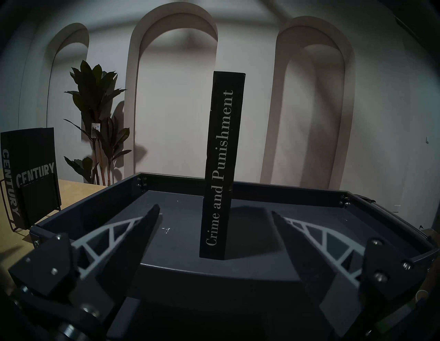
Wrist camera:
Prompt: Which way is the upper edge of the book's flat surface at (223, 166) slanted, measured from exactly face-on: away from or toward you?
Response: toward me

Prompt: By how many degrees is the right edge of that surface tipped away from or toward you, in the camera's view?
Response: 5° toward me

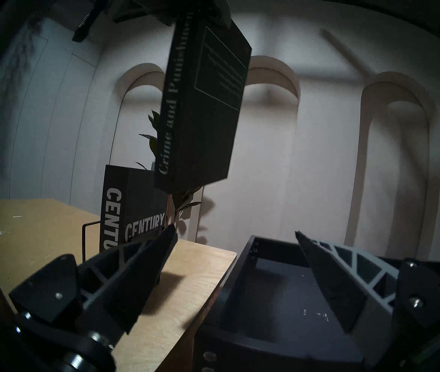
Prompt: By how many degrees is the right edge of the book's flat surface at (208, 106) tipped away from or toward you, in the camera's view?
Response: 56° away from me

